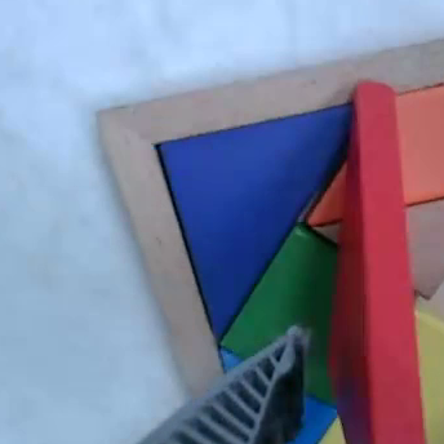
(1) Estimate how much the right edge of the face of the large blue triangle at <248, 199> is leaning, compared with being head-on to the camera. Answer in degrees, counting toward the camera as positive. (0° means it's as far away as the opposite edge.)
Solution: 4
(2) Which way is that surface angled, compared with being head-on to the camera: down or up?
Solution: Down.
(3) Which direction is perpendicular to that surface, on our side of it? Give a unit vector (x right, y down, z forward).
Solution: x=-0.12, y=0.19, z=-0.97
